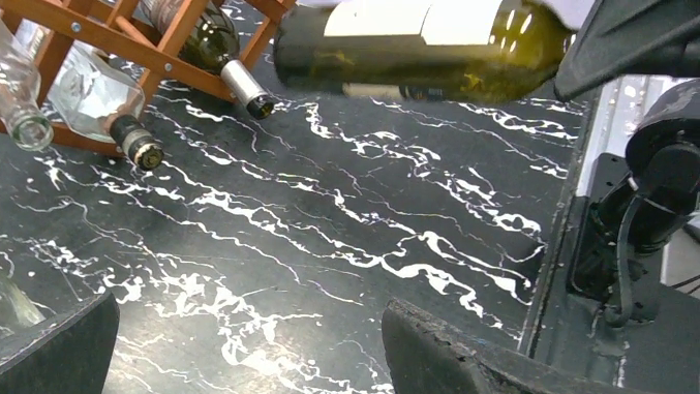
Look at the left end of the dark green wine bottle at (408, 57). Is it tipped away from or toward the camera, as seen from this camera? Away.
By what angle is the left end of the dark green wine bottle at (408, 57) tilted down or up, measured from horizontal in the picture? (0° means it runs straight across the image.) Up by 2°.
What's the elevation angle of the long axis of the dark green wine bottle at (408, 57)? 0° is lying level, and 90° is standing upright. 16°.
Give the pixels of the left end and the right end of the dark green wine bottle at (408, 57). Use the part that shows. (273, 52) and (567, 63)
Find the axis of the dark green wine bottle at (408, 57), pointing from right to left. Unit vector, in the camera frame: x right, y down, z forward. (-0.90, -0.21, 0.39)
